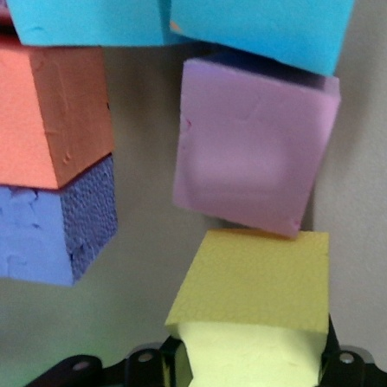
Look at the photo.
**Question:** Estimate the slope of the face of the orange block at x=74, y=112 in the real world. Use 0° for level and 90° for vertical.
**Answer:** 83°

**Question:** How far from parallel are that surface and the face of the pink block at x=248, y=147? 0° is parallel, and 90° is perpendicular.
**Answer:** 84°

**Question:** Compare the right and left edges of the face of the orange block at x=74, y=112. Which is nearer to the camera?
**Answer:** the left edge

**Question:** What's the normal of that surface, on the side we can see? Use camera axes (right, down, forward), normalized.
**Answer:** [0.97, 0.12, -0.20]

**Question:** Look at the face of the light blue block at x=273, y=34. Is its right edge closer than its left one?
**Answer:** yes

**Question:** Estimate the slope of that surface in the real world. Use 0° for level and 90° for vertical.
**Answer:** 1°

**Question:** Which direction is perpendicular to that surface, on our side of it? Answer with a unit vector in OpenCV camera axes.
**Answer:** [-0.36, 0.43, -0.83]

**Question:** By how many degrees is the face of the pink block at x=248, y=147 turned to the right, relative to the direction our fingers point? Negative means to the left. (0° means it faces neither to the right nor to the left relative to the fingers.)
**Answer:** -8

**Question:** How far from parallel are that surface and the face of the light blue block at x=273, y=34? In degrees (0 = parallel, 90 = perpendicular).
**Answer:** 1°

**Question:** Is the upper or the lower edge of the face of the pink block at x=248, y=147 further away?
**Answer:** the lower edge

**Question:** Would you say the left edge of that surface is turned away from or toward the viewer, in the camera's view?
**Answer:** away from the viewer

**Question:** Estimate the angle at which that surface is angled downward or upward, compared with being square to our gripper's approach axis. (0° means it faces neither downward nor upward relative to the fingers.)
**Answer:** 24° downward

